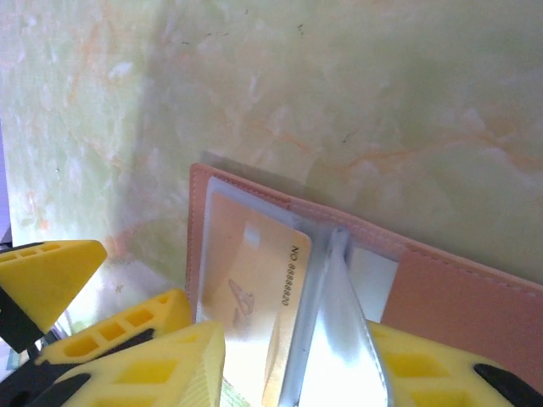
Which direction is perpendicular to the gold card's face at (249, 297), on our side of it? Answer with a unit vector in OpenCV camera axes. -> (-0.67, 0.14, -0.72)
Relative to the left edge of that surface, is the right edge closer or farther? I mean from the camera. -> closer
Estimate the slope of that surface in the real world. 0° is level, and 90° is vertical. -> 2 degrees
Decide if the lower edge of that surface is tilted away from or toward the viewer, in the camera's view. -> away from the viewer
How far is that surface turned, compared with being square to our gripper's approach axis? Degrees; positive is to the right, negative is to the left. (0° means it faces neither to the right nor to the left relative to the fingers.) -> -43
